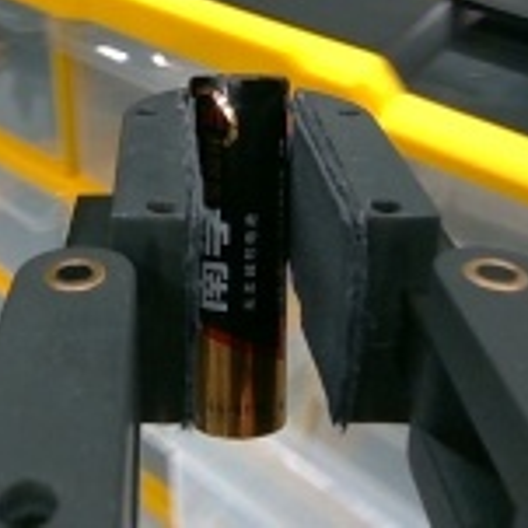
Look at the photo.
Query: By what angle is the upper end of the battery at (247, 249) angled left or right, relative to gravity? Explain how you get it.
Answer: Ends: upper (247, 78); lower (247, 434)
Axis, lower to upper (right, down, forward): (0.01, -0.99, -0.17)
Up: (0.09, -0.72, -0.69)
Result: 6° left
